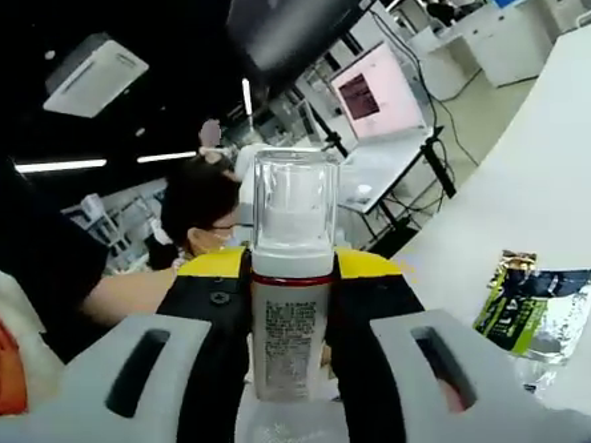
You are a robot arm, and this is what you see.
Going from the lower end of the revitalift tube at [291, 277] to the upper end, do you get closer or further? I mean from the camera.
closer

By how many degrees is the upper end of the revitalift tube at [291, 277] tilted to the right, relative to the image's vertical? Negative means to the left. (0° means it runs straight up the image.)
4

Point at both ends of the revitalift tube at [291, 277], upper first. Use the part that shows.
[299, 149] and [280, 401]

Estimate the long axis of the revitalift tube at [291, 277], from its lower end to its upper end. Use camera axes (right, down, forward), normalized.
[0.06, -0.97, -0.22]

